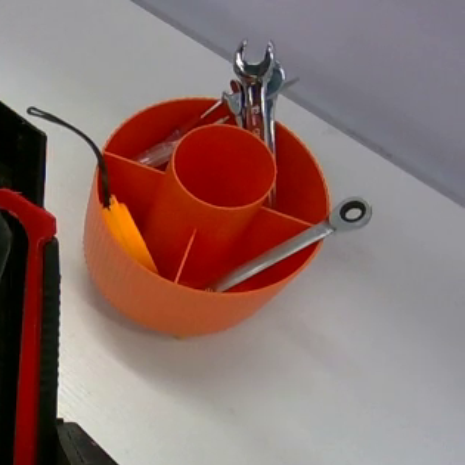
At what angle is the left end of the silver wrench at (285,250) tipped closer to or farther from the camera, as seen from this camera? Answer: 1 degree farther
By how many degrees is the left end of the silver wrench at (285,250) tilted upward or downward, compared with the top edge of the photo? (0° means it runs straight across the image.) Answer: 29 degrees down
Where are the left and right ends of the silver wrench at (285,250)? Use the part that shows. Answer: (210,291) and (369,204)
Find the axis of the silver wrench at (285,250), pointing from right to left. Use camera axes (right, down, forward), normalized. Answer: (-0.86, 0.51, 0.07)
